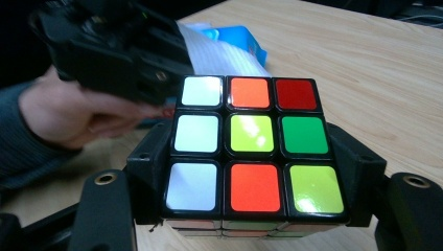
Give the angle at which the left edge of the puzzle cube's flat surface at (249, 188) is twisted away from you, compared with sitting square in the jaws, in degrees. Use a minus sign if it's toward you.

4

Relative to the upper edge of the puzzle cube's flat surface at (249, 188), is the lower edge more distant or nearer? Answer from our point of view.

Nearer

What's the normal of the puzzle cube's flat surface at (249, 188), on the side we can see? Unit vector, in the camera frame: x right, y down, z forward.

[-0.06, -0.55, -0.83]

